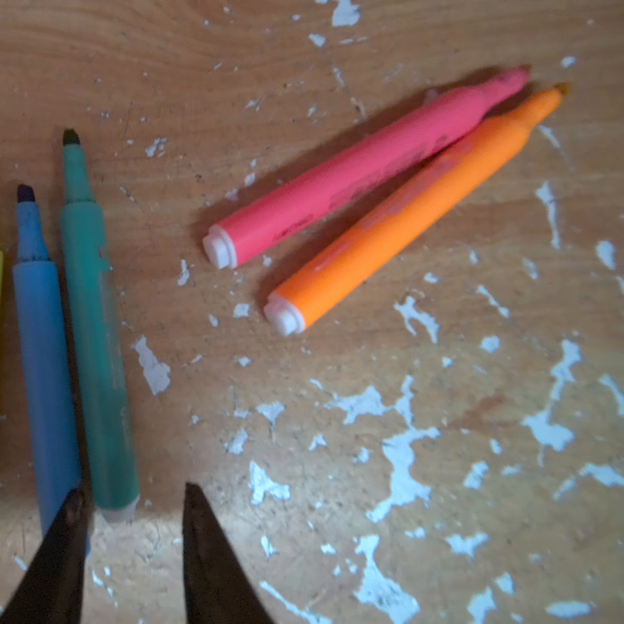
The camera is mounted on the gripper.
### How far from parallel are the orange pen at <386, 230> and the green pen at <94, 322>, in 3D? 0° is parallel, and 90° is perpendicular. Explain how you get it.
Ends: right <563, 84>; left <272, 324>
Axis, left to right (right, down, forward): x=0.70, y=-0.61, z=0.37
Other ends: upper <70, 128>; lower <119, 522>
Other axis, lower to upper: x=-0.14, y=-0.99, z=-0.05
Result: 61 deg.

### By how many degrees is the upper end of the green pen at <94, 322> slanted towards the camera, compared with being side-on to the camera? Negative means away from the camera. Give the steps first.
Ends: upper <70, 128>; lower <119, 522>
Axis, lower to upper (right, down, forward): x=-0.14, y=-0.99, z=-0.05
Result: 0

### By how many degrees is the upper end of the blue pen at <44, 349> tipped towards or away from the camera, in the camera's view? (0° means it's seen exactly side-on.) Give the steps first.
Ends: upper <24, 184>; lower <65, 528>
Axis, lower to upper (right, down, forward): x=-0.14, y=-0.99, z=-0.04
Result: Towards by 3 deg.

